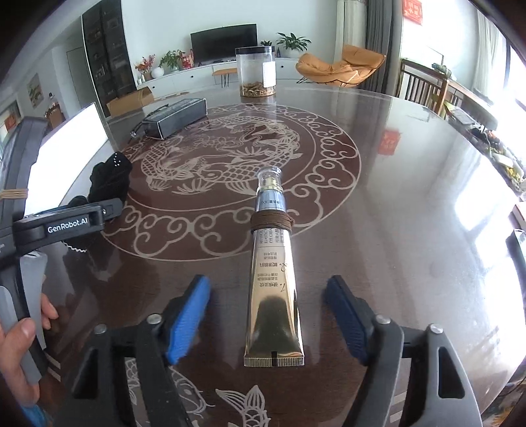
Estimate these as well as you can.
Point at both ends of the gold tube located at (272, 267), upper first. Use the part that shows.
(269, 166) and (274, 367)
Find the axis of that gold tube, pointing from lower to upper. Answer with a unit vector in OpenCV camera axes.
x=0.00, y=-0.73, z=0.68
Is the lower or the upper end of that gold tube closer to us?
the lower end
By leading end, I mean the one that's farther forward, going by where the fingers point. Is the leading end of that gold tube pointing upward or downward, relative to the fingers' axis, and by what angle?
upward by 36 deg
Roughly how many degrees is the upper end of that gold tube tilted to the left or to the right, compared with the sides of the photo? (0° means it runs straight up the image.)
to the left by 2 deg
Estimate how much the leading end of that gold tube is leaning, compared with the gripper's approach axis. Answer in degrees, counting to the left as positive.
0
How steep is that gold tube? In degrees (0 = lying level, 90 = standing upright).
1 deg
